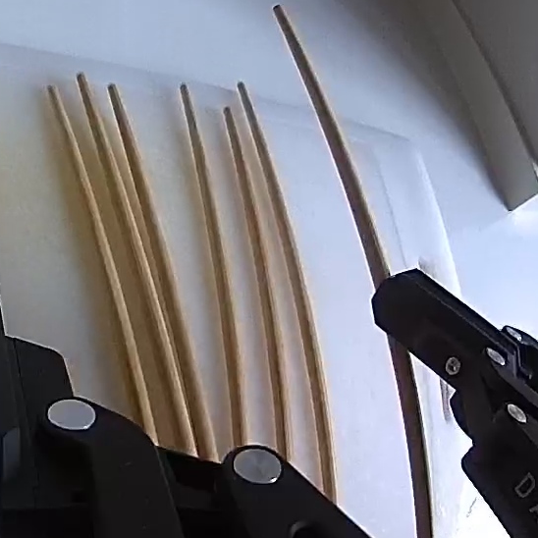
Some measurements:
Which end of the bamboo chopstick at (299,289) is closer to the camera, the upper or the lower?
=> lower
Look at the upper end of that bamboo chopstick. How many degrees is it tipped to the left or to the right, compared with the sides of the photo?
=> 12 degrees left
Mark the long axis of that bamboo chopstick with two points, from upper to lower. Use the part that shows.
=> (240,80) and (331,501)
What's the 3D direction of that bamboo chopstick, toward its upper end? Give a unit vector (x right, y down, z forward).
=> (-0.24, -0.94, 0.24)
